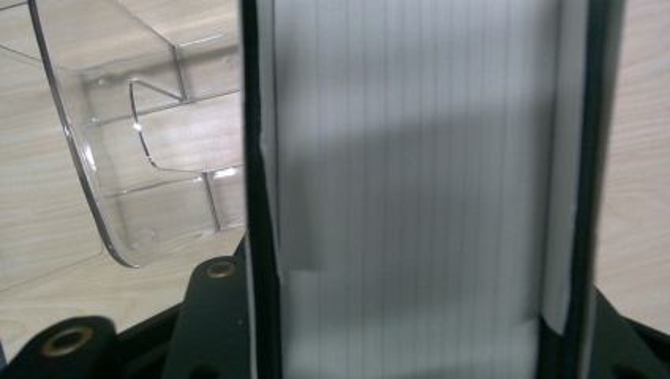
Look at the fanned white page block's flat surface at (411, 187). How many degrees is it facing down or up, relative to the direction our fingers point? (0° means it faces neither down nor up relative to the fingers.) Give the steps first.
Normal (right, down, forward): (0.00, 0.12, -0.99)
Fingers: (0.00, -0.30, 0.95)
Result: 11° up
